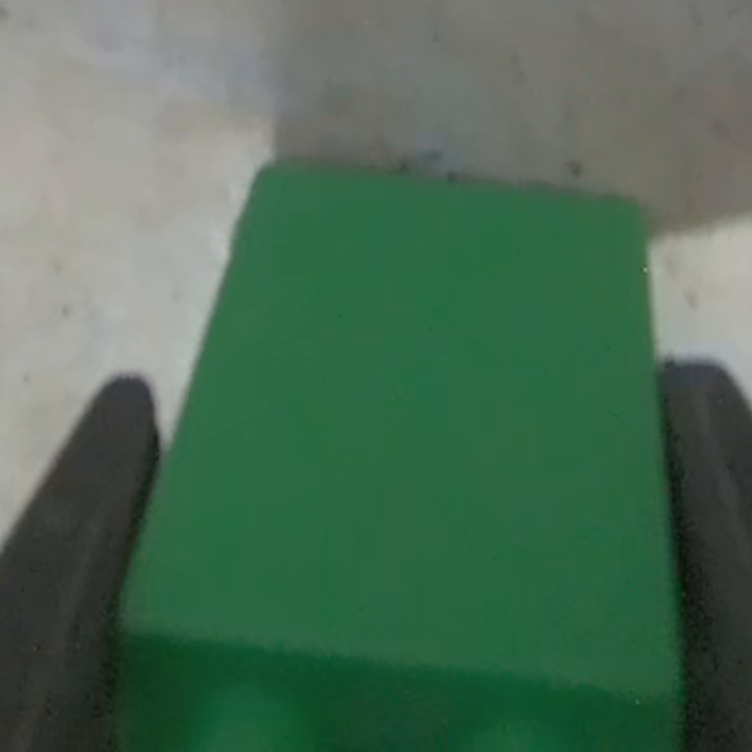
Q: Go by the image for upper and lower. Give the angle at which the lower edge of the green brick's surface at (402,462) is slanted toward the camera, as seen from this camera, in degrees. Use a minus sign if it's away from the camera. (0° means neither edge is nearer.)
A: 44
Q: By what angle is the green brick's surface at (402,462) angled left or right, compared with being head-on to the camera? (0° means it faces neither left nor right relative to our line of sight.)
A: 4° right
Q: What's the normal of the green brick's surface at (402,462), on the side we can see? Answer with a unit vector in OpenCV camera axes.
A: [0.04, -0.73, -0.68]
